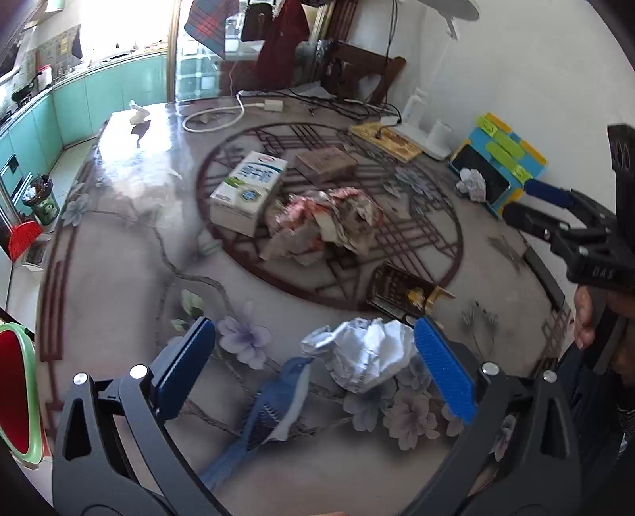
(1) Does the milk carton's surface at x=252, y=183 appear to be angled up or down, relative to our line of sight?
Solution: up
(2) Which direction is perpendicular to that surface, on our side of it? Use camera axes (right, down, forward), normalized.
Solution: x=0.26, y=-0.58, z=-0.77
